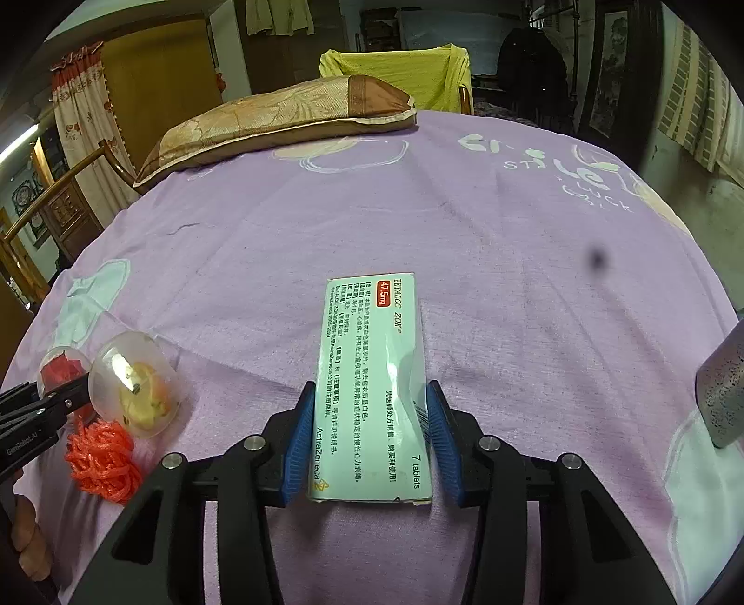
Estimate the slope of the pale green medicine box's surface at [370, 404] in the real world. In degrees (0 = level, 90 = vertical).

6 degrees

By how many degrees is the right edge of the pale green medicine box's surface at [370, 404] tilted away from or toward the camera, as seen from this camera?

8 degrees toward the camera

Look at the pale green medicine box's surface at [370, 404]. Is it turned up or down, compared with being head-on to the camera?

up

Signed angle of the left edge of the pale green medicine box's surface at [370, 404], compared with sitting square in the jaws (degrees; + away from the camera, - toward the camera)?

7

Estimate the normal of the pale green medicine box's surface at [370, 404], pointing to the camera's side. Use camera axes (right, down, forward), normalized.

(-0.13, -0.58, -0.80)

